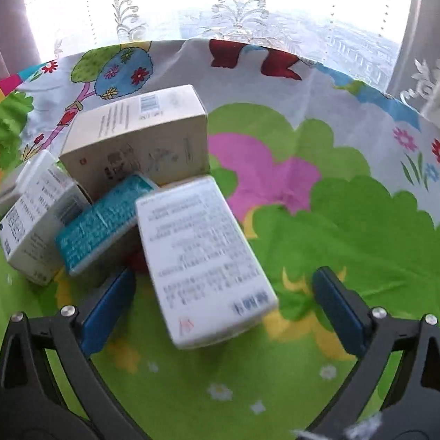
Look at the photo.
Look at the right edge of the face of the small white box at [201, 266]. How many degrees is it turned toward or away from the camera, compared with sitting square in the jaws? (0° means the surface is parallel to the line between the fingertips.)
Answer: 1° toward the camera.
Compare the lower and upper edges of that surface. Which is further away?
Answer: The upper edge.
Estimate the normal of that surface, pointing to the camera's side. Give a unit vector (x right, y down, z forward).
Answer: x=-0.04, y=-0.54, z=-0.84
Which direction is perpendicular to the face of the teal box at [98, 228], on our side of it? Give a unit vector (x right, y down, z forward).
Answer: x=0.03, y=-0.54, z=-0.84
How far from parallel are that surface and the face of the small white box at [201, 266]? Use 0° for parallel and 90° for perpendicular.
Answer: 3°.
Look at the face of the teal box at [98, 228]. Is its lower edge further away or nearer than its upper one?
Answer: Nearer.
